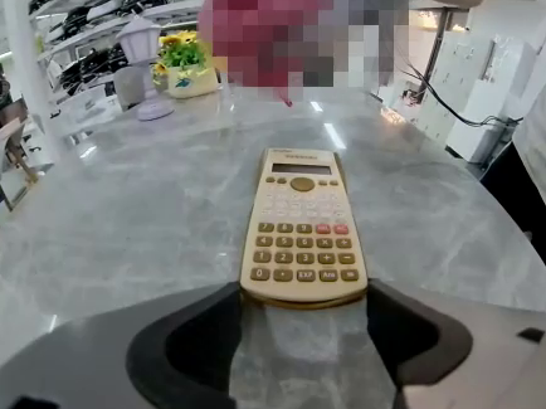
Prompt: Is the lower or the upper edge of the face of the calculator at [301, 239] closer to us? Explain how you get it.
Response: Normal (right, down, forward): (-0.02, -0.71, -0.71)
Result: The lower edge.

